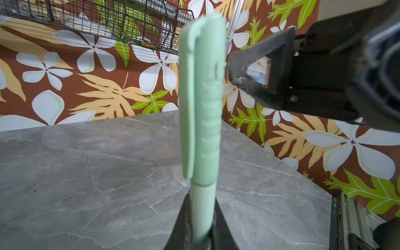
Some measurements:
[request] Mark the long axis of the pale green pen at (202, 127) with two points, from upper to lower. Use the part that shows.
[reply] (199, 13) and (204, 245)
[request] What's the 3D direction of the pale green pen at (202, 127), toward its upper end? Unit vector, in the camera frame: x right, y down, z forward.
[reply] x=-0.03, y=-0.95, z=-0.32
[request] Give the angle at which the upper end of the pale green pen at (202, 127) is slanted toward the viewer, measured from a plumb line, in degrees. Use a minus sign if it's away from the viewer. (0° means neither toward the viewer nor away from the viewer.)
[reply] -5
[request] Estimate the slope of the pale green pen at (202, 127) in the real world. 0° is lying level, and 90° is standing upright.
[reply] 70 degrees
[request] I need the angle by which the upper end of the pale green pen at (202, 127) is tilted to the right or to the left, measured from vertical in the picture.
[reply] to the left by 1 degree
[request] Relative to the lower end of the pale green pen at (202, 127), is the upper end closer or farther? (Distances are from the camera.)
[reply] closer
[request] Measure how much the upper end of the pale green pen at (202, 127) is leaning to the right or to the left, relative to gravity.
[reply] to the left by 19 degrees
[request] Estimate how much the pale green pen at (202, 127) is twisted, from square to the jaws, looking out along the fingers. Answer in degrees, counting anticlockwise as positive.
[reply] 2
